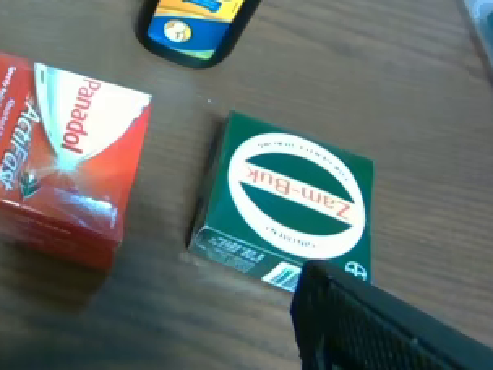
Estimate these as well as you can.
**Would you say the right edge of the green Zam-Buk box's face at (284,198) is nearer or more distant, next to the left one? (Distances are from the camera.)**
more distant

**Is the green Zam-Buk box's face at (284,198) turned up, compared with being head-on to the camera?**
yes

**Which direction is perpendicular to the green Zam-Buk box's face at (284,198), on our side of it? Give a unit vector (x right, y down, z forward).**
(0.37, -0.46, -0.80)

